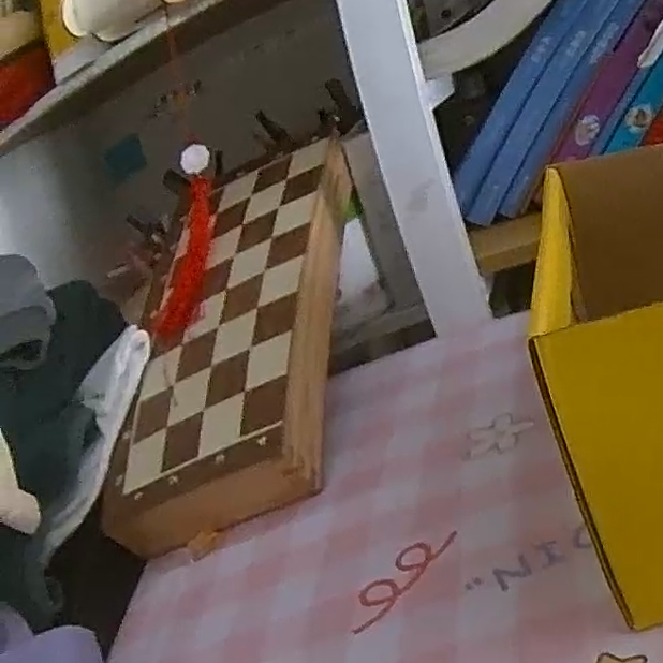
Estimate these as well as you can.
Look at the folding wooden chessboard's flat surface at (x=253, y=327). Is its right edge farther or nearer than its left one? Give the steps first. Normal (right, down, forward): x=-0.47, y=-0.60, z=-0.65
Result: Nearer.
